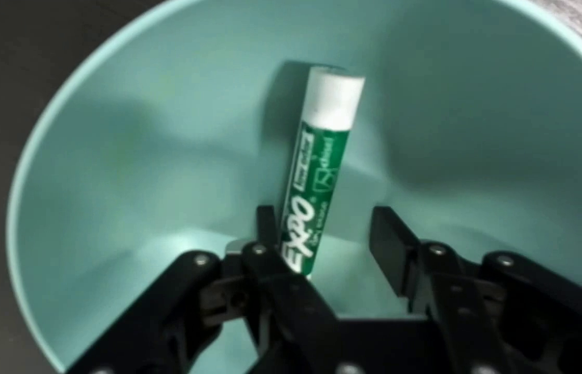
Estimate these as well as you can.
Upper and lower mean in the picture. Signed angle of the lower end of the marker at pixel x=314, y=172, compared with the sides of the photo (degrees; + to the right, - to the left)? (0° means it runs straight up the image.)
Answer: -12
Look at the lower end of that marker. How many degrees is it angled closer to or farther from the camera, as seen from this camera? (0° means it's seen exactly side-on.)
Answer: farther by 25°
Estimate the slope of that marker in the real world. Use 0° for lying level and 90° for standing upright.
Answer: 0°
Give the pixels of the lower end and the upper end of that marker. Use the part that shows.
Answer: x=292, y=272 and x=337, y=68
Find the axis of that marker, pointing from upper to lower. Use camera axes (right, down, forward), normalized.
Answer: x=-0.17, y=0.88, z=0.44
